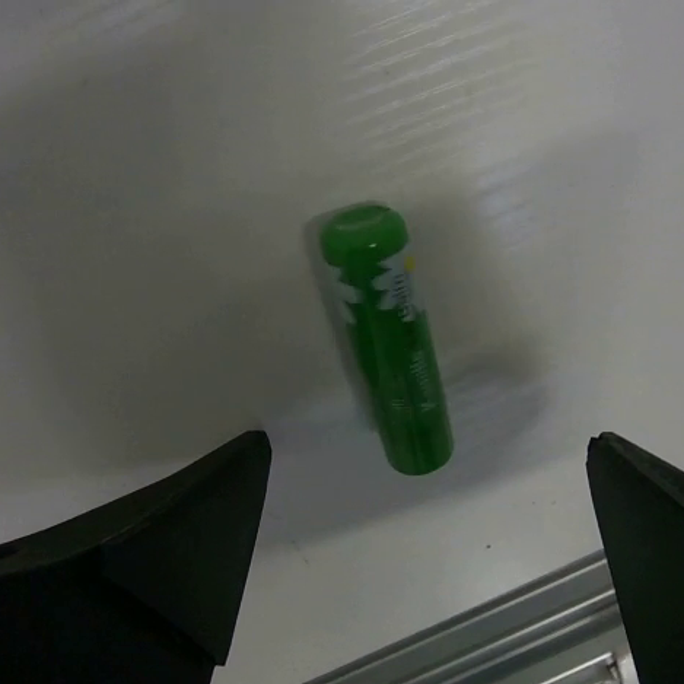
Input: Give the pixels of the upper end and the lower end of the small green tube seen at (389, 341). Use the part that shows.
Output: (351, 206) and (426, 473)
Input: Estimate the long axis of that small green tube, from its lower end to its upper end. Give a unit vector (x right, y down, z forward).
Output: (-0.27, -0.82, -0.50)
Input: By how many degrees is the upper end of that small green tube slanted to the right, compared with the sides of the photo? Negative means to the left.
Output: -15
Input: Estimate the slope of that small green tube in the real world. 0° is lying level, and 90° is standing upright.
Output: 3°
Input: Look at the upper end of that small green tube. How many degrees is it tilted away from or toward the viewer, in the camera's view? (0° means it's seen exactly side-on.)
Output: 33° toward
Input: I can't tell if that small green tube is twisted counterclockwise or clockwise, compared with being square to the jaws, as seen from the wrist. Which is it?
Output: CCW
